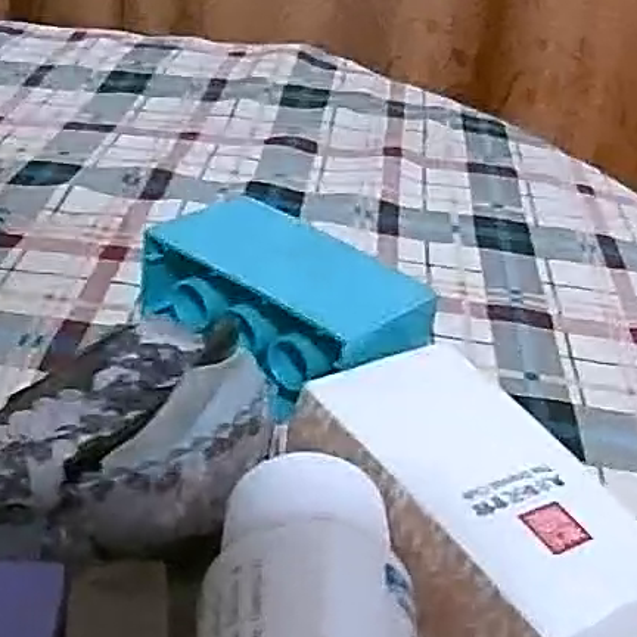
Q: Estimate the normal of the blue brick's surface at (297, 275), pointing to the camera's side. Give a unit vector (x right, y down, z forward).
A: (0.14, -0.83, -0.54)
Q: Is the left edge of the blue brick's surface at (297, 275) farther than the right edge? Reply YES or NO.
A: NO
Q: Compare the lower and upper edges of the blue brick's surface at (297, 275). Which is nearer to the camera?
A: lower
